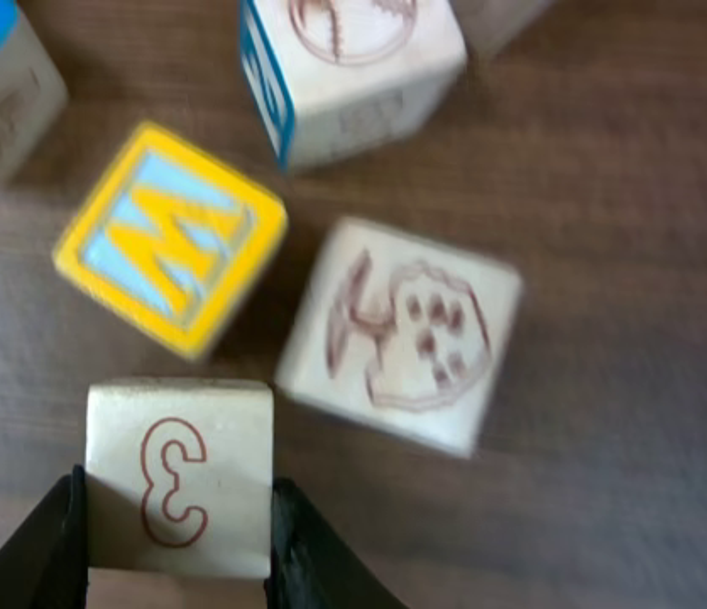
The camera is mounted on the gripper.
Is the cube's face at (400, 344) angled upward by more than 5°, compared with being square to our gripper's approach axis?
yes

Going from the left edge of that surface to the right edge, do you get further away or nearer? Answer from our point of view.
further away

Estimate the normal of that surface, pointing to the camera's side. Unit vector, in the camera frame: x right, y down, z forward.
[0.17, -0.09, -0.98]

